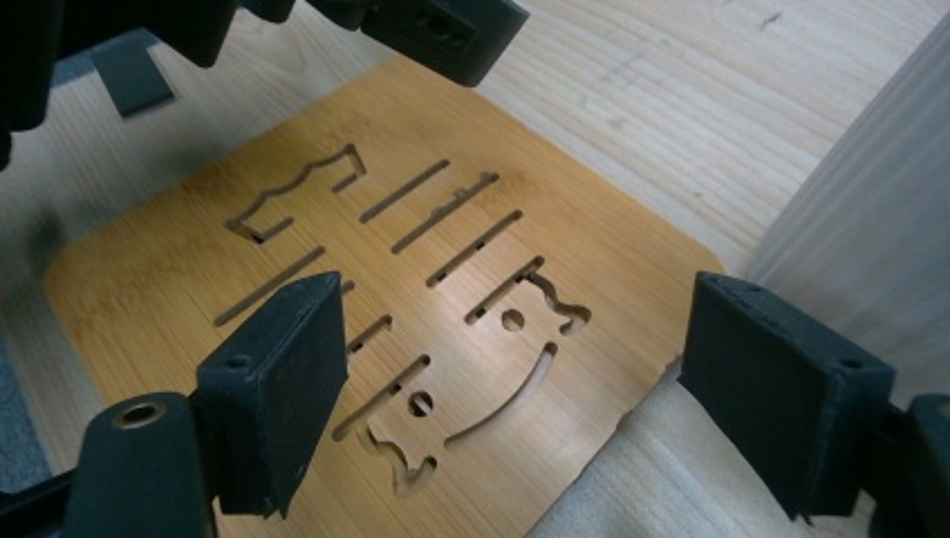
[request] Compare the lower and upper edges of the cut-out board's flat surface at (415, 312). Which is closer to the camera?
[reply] the lower edge
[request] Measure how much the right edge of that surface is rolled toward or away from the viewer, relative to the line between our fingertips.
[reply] 3 deg toward the viewer
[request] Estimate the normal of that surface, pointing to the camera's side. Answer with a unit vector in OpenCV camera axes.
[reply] x=-0.04, y=-0.50, z=-0.86
